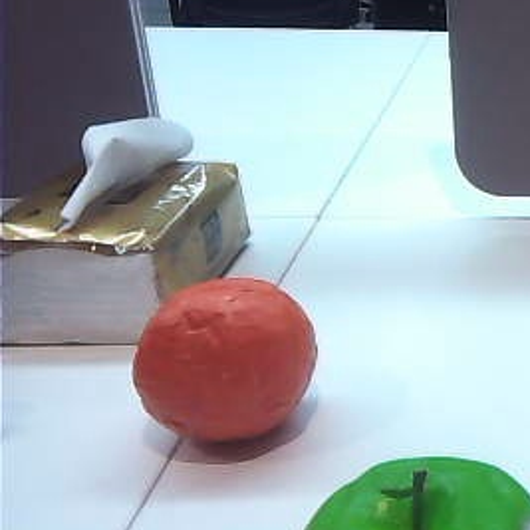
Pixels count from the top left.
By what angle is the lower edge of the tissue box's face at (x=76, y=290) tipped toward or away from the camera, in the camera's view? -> 26 degrees away from the camera.
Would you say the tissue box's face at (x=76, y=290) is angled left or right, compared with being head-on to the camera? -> Left.
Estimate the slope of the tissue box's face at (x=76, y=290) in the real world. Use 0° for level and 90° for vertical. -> 88 degrees.
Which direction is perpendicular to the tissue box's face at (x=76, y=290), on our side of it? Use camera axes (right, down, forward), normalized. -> x=-0.28, y=0.39, z=-0.88
